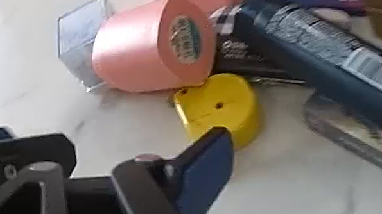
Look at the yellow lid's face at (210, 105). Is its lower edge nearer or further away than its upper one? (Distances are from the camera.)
nearer

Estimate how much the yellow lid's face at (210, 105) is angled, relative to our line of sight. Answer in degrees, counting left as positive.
23

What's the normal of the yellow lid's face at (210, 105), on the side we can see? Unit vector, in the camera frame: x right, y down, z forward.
[-0.37, -0.52, -0.77]

